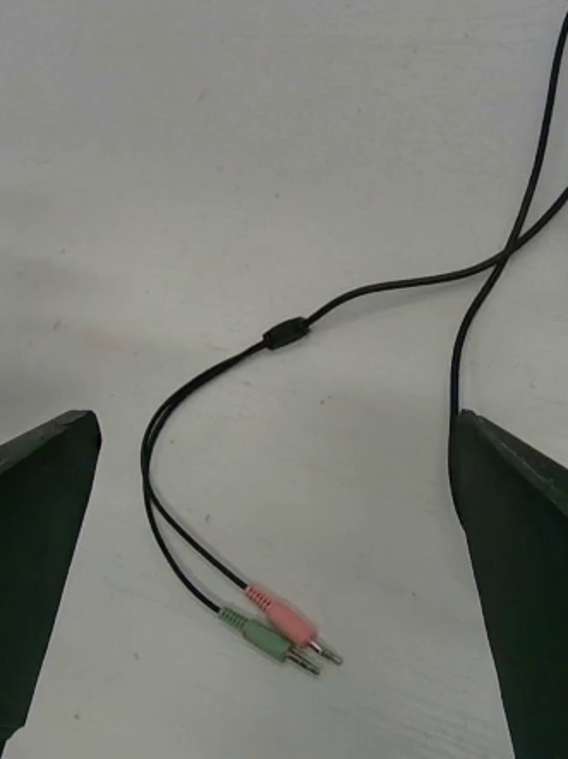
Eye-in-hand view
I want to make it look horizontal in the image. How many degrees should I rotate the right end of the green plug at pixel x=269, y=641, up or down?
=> Turn it 33° up
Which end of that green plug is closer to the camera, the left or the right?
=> Right
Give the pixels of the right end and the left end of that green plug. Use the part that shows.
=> x=319, y=673 and x=221, y=609
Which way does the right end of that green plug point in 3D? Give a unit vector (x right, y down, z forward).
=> x=0.82, y=0.36, z=-0.45
